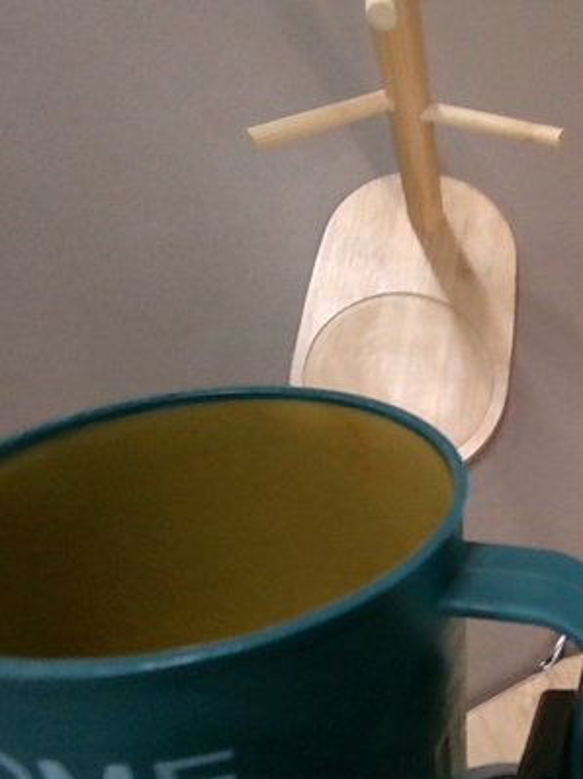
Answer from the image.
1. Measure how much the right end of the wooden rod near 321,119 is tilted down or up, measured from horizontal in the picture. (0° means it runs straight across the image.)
Up by 16°
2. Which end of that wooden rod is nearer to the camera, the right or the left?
The left end
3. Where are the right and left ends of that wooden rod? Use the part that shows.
388,100 and 251,140
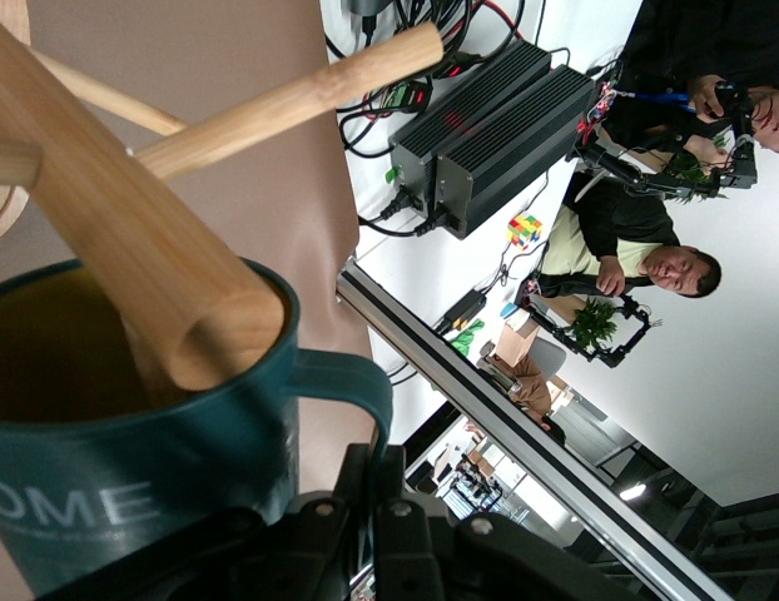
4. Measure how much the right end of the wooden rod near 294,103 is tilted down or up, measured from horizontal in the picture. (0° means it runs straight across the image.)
Up by 24°
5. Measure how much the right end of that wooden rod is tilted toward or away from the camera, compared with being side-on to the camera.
Away from the camera by 7°
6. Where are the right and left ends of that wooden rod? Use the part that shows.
440,38 and 146,171
